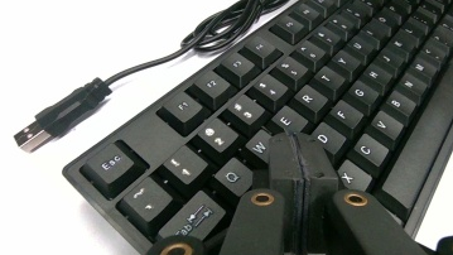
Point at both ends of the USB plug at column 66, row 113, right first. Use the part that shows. column 105, row 83 and column 20, row 147
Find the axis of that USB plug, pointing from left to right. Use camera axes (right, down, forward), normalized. x=0.65, y=-0.69, z=0.33
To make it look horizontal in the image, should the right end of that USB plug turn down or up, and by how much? turn it 37 degrees down
